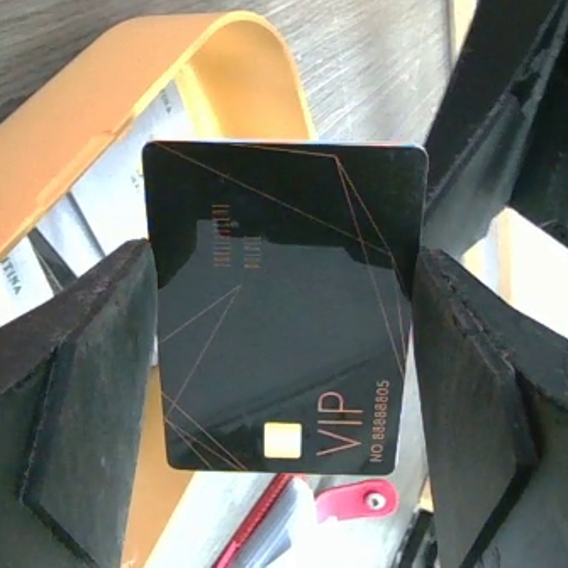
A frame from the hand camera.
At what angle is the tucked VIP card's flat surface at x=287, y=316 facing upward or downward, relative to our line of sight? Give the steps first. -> Normal (right, down, forward): [-0.01, 0.58, -0.81]
Result: 38° downward
